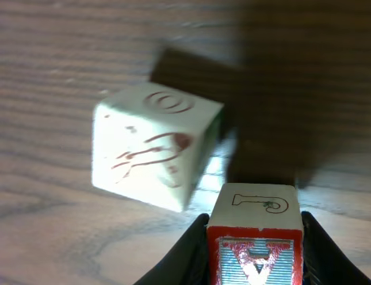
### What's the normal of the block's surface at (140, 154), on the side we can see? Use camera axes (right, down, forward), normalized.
[-0.32, 0.34, -0.89]

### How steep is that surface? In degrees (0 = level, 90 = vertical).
4 deg.

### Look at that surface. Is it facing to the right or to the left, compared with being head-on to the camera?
To the left.

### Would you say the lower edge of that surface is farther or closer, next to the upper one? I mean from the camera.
Farther.

